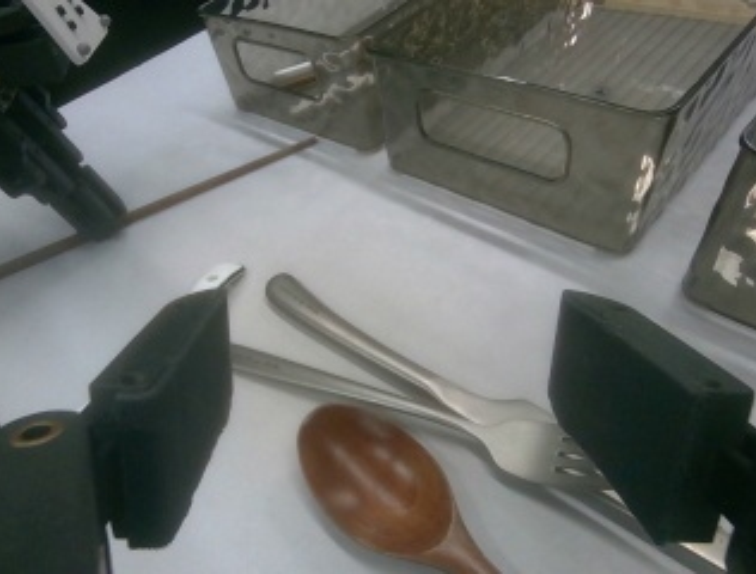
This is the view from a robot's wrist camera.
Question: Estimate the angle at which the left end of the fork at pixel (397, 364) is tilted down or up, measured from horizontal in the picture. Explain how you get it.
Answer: Ends: left (264, 292); right (542, 442)
Result: Up by 29 deg

